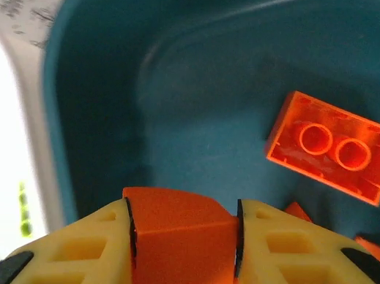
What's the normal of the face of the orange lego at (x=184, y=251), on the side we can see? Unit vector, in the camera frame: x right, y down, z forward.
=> [0.29, 0.25, -0.92]
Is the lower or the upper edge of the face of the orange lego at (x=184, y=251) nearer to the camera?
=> upper
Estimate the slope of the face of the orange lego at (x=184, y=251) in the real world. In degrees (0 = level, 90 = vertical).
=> 27°
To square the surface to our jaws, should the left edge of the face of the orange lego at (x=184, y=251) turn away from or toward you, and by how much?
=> turn it 15° away from me
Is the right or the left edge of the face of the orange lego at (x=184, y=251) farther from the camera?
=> right
